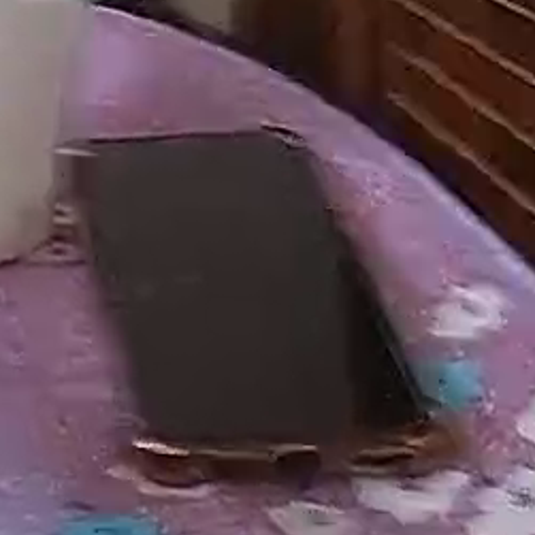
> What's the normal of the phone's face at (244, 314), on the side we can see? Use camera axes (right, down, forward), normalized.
(0.04, -0.86, -0.51)
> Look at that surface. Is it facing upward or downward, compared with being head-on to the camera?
upward
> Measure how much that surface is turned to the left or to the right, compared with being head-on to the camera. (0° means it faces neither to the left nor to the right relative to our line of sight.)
to the right by 3°
